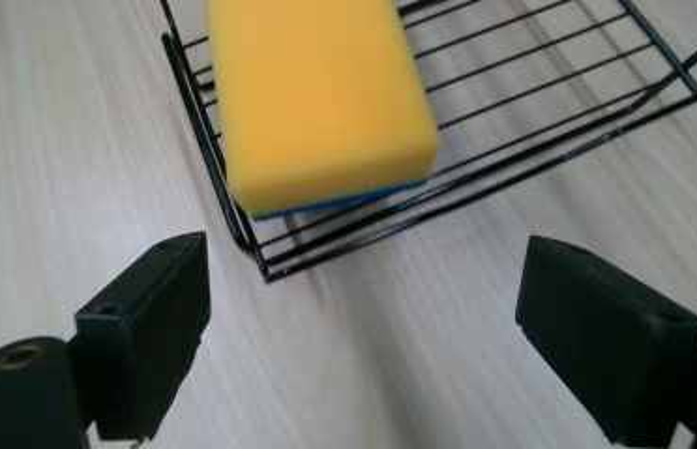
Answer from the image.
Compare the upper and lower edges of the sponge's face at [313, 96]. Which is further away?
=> upper
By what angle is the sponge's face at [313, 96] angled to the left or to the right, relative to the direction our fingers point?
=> 6 deg left
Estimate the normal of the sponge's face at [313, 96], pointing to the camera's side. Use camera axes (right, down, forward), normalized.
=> x=-0.02, y=-0.29, z=-0.96
